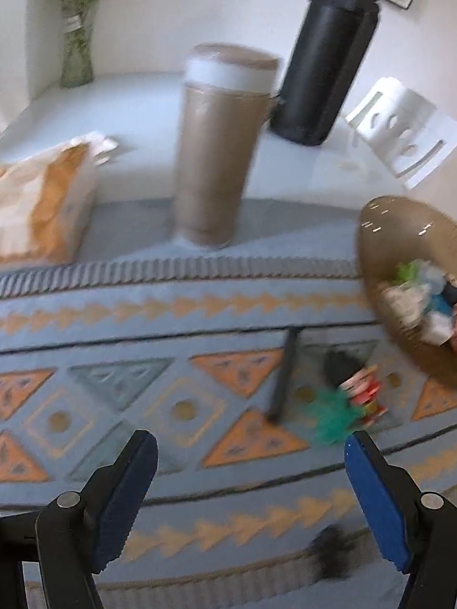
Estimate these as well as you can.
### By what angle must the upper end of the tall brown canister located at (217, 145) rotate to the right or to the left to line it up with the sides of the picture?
turn it to the left by 10 degrees

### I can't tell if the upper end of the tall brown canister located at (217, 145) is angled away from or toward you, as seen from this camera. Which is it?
toward me

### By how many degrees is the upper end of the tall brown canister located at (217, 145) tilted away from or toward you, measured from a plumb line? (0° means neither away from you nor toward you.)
toward me by 1 degree

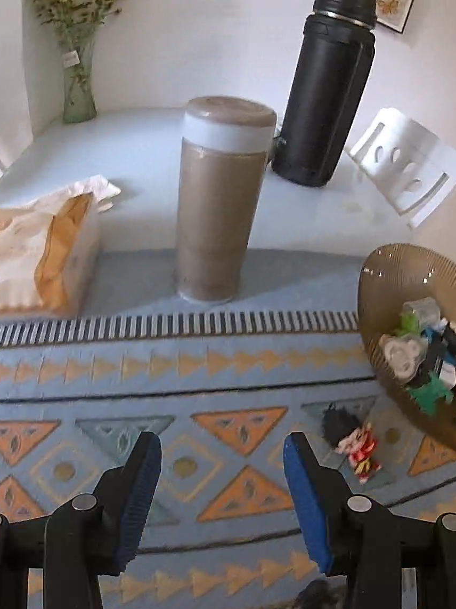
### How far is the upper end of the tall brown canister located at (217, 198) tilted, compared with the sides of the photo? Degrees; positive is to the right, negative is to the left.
7

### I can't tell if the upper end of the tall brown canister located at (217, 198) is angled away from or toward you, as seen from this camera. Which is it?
toward me

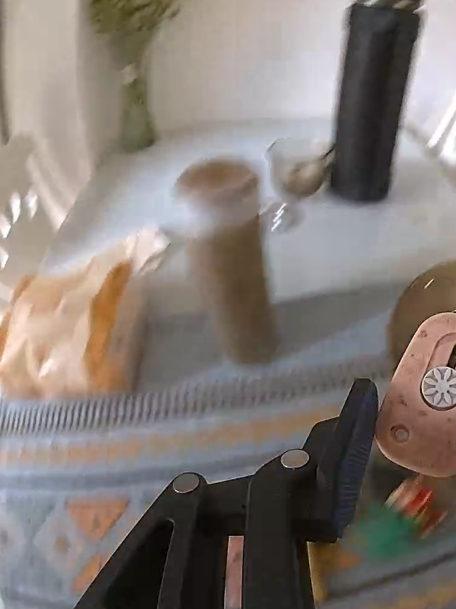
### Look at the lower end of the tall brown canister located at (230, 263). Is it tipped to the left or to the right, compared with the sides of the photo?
to the right

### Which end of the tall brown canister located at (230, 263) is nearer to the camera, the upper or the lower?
the upper end

